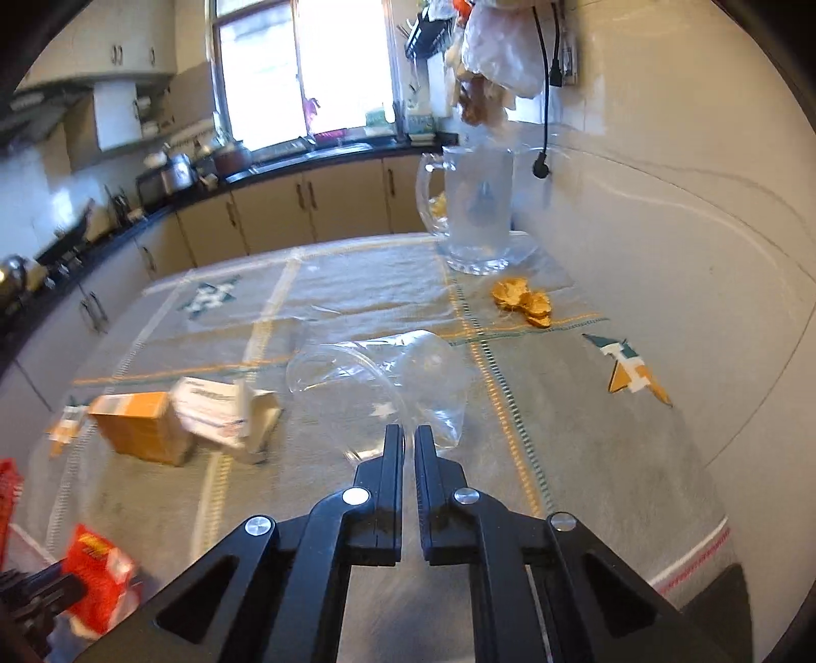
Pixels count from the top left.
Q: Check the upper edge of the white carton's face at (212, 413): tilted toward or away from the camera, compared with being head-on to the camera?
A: Away from the camera.
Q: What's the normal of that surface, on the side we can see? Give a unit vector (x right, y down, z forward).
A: x=-0.03, y=-0.79, z=-0.61
